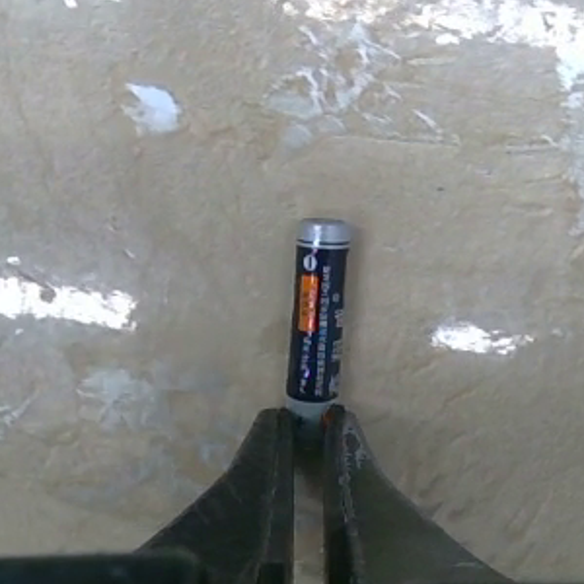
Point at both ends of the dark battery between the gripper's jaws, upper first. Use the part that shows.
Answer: 323,219 and 311,417
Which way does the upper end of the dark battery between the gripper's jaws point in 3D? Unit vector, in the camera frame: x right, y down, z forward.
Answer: [0.05, -0.97, -0.22]
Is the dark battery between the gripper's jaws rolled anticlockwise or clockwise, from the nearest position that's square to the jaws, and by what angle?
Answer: Clockwise by 4°
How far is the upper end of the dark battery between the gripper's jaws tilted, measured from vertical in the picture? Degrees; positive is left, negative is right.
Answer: -4
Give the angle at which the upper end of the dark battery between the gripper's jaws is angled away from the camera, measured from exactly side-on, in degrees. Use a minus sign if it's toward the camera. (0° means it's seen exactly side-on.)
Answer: -15
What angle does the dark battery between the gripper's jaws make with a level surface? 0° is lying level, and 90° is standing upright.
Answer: 2°
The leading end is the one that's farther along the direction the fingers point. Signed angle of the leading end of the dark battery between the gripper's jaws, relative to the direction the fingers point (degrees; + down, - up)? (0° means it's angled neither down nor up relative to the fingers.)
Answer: -56
